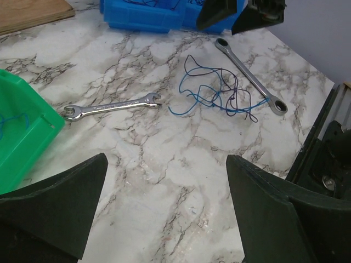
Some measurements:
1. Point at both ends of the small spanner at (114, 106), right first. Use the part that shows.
(160, 99) and (63, 115)
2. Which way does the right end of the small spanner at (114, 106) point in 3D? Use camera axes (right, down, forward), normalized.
(0.86, -0.22, 0.47)
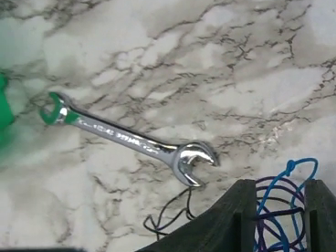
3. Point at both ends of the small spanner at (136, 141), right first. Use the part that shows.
(215, 172) and (43, 105)
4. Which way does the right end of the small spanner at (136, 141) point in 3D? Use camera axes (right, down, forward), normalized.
(0.77, 0.29, -0.56)
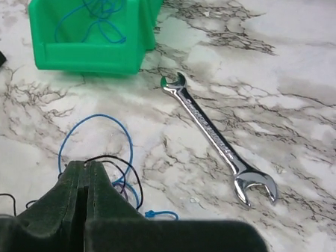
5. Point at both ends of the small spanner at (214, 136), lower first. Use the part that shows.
(269, 205) and (166, 74)
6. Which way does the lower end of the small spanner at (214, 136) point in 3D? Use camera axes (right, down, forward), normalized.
(0.48, 0.71, -0.51)
